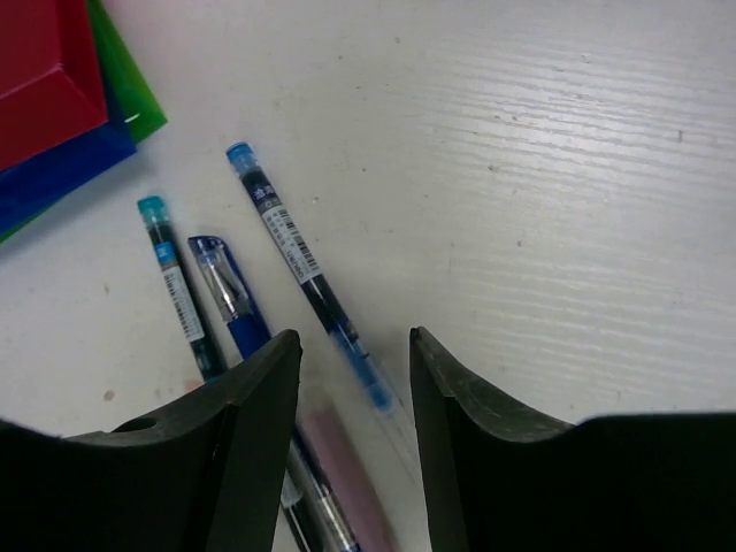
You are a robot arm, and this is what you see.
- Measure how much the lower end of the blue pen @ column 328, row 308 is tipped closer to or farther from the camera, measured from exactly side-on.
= 0°
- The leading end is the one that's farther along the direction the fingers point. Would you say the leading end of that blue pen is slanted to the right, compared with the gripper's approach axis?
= no
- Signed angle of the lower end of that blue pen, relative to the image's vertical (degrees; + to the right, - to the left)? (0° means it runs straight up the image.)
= 30
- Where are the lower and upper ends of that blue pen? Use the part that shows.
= column 423, row 471 and column 235, row 144
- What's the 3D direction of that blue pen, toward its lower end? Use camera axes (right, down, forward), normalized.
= x=0.50, y=0.87, z=-0.01
